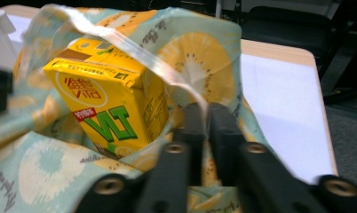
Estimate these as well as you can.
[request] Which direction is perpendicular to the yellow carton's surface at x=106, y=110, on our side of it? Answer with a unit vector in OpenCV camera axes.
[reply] (-0.31, 0.63, -0.71)
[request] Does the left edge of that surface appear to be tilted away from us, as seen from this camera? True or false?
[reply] True
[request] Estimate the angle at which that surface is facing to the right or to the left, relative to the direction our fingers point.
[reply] Left by 17 degrees
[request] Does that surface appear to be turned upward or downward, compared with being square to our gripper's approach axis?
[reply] Down
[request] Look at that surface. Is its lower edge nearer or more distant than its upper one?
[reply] More distant
